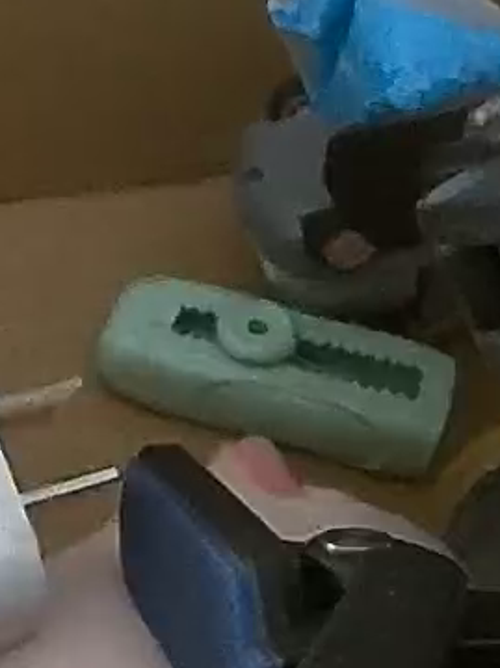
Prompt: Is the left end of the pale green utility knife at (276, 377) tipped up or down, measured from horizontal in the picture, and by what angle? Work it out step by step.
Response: Ends: left (100, 326); right (452, 427)
Result: Up by 16 deg.

